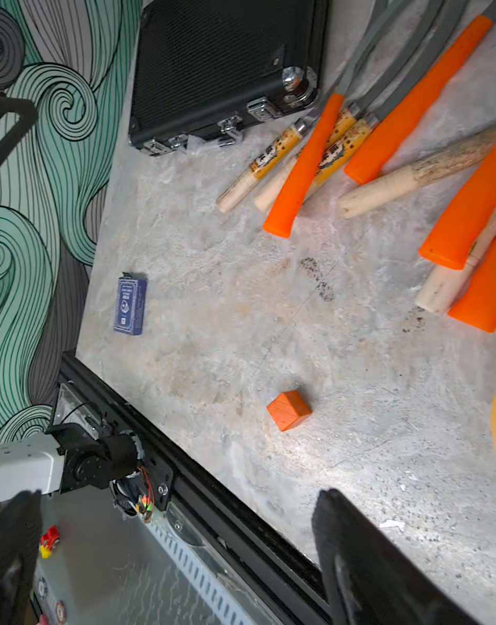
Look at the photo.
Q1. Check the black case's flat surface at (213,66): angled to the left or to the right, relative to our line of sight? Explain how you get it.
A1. Normal (right, down, forward): [-0.57, -0.05, -0.82]
Result: to the left

